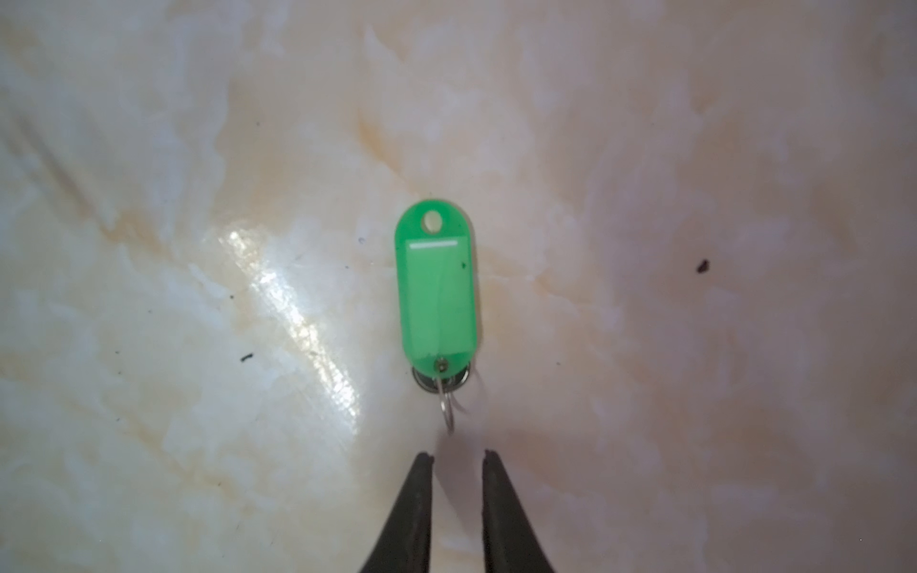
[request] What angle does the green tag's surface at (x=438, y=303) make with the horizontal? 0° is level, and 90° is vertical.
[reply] 3 deg
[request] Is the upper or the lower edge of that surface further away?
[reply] lower
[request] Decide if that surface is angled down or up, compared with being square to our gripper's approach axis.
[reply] up
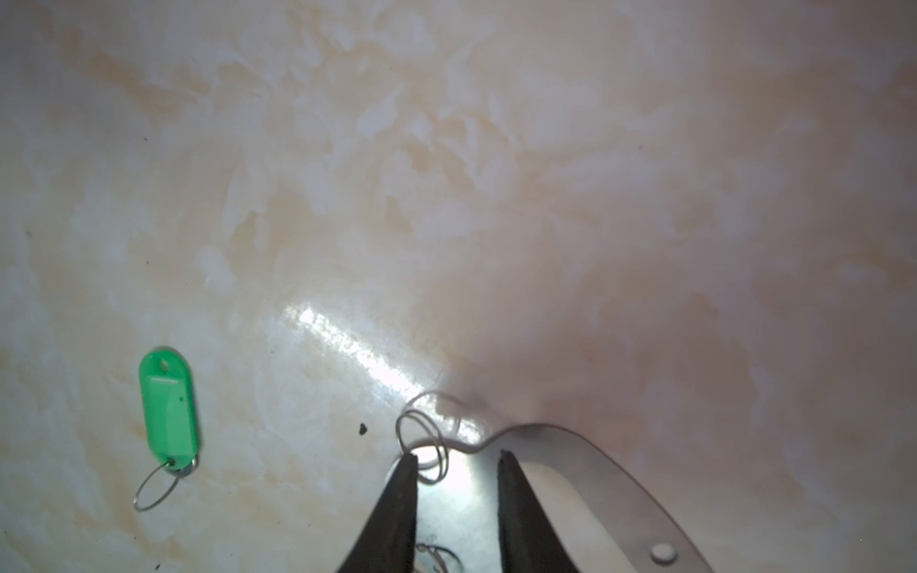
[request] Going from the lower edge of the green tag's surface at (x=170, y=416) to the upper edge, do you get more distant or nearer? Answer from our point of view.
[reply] nearer
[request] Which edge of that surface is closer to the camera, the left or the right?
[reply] right
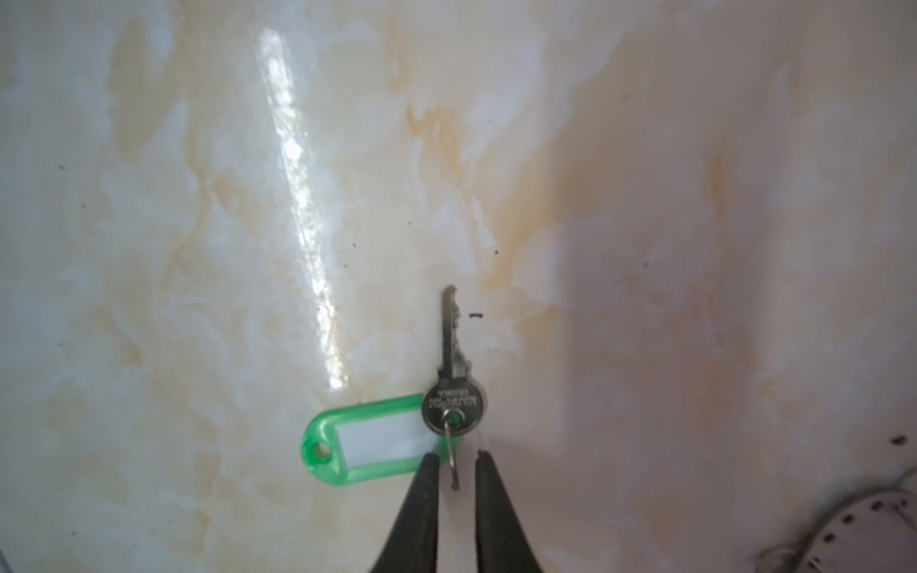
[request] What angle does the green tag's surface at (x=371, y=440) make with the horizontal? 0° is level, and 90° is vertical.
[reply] 3 deg
